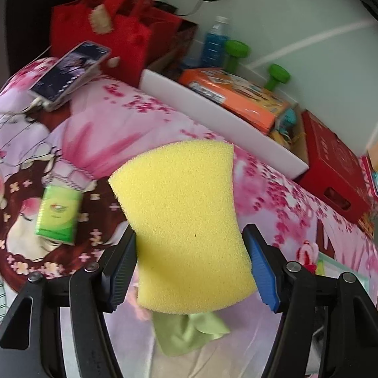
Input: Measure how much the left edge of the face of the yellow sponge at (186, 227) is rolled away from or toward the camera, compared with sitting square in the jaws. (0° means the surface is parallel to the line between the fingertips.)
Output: 10° away
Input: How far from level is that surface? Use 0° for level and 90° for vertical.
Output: 38°
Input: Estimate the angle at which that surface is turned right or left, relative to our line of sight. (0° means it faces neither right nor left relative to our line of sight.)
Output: 11° left
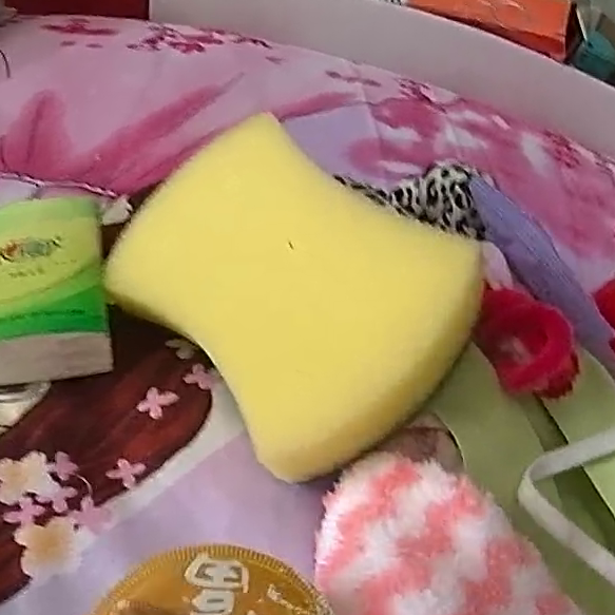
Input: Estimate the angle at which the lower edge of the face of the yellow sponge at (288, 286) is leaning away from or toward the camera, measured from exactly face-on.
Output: 27° toward
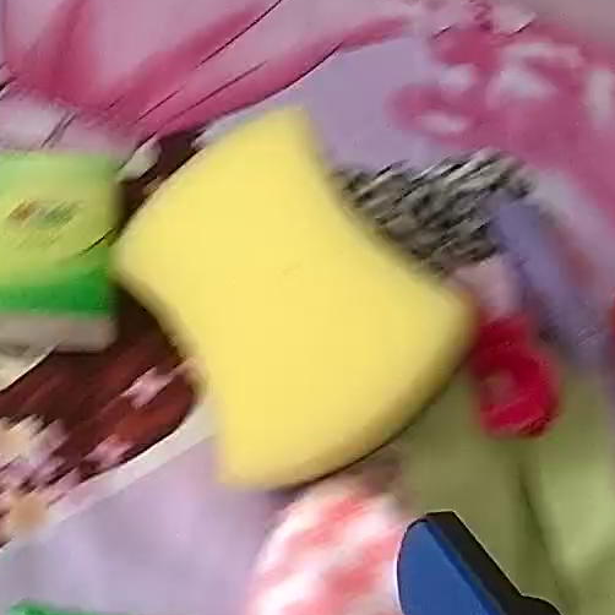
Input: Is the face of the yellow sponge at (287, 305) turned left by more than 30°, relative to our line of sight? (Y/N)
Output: N
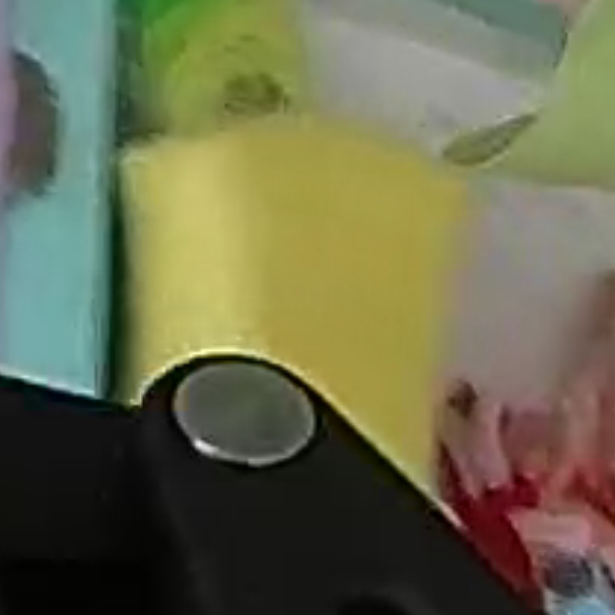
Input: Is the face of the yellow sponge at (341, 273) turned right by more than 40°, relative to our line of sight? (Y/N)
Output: Y
